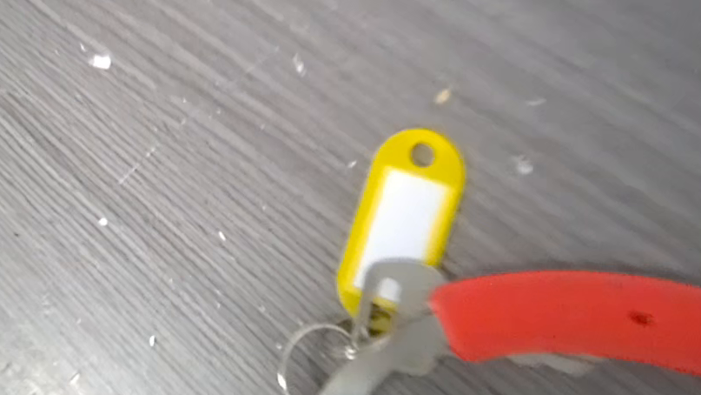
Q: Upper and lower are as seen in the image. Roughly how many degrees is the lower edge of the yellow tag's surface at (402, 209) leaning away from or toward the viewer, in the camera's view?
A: Toward by 8°
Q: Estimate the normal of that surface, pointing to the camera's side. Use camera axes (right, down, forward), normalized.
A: (-0.03, -0.15, -0.99)
